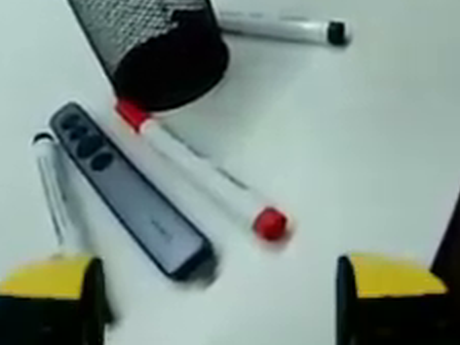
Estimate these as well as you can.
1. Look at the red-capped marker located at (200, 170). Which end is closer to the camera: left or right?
right
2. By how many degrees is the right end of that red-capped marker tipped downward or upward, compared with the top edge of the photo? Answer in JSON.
{"direction": "down", "degrees": 38}
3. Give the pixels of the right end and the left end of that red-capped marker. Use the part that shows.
(286, 235) and (116, 101)
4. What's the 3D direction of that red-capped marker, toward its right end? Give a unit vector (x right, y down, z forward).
(0.67, 0.50, -0.55)
